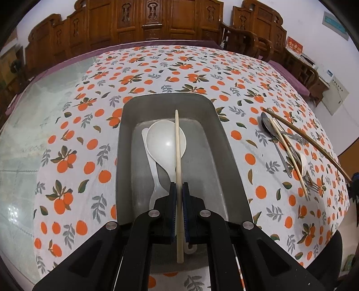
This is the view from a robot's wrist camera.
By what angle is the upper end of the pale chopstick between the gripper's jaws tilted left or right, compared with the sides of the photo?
2 deg left.
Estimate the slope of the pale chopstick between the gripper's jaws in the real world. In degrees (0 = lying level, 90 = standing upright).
2 deg.
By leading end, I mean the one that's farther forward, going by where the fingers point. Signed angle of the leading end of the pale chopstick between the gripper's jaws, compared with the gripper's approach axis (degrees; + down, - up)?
-43
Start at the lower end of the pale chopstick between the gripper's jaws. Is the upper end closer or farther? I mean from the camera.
Farther.
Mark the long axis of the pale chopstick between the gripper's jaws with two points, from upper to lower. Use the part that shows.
<176, 109> and <181, 263>
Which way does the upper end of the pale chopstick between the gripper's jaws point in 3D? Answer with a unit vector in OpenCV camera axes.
[-0.03, -0.83, 0.56]
